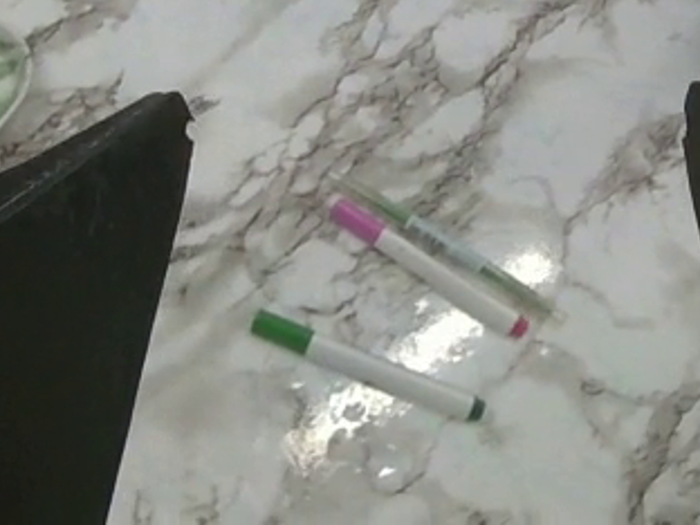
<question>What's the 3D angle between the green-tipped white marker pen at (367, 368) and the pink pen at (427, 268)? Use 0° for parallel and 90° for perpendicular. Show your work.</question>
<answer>Ends: left (252, 321); right (483, 415)
Axis, right to left (right, down, forward): x=-0.92, y=-0.38, z=0.03
Other ends: right (525, 334); left (333, 204)
Other axis, left to right: x=0.82, y=0.56, z=-0.10
Result: 12°</answer>
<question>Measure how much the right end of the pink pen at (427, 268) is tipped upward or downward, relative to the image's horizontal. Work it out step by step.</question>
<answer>Ends: right (525, 334); left (333, 204)
Result: Downward by 34°</answer>
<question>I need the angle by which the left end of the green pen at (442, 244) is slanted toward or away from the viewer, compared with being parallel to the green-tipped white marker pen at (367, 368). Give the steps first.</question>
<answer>Ends: left (335, 178); right (552, 311)
Axis, right to left (right, down, forward): x=-0.85, y=-0.52, z=0.10
Other ends: left (252, 321); right (483, 415)
Other axis, right to left: x=-0.92, y=-0.38, z=0.03
Result: Away from the viewer by 4°</answer>
